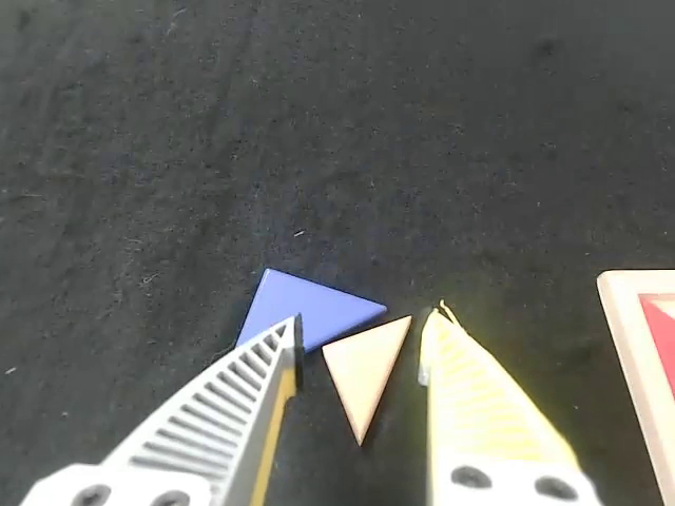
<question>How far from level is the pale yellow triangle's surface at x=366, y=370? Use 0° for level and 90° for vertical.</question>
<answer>0 degrees</answer>
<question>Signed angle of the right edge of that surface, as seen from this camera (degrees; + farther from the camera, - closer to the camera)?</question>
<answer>7</answer>
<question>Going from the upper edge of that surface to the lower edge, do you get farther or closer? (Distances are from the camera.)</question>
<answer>closer</answer>
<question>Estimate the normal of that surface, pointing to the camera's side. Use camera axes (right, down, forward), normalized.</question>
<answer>(0.07, -0.46, -0.88)</answer>
